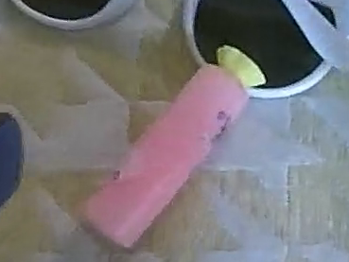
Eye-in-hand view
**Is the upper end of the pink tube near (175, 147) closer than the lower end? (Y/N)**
N

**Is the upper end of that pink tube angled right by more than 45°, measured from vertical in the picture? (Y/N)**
N

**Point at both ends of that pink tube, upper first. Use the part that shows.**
(244, 53) and (105, 240)

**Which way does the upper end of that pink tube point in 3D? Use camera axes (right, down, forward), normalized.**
[0.59, -0.79, 0.18]

